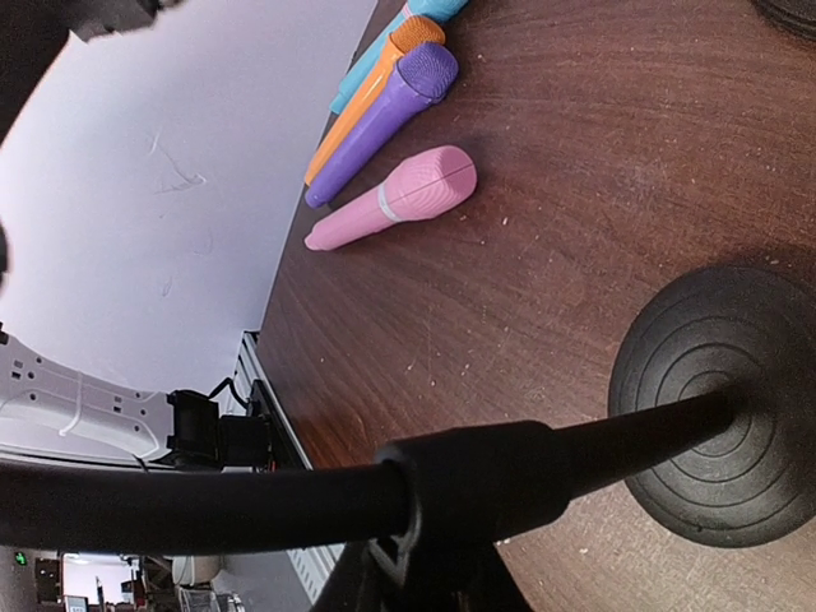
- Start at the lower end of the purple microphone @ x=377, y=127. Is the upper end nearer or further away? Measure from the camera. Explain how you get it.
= Ends: upper x=450, y=52; lower x=309, y=205
Axis, lower to upper (right, down, forward): (0.56, -0.28, -0.78)
Result: Nearer
